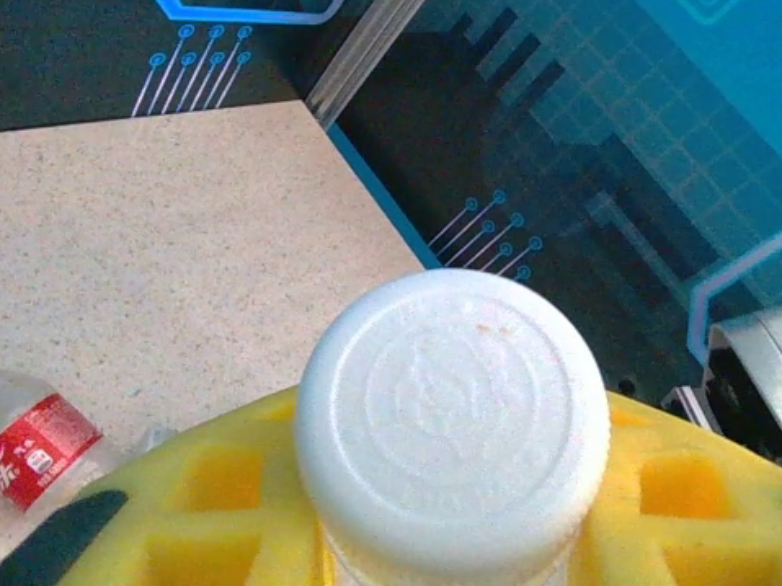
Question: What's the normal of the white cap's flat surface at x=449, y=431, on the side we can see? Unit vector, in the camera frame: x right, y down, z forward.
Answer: x=-0.05, y=-0.47, z=-0.88

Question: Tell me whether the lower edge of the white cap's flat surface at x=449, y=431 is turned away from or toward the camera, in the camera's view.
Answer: toward the camera

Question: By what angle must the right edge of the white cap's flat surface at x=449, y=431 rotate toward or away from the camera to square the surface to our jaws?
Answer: turn it toward the camera by 2 degrees

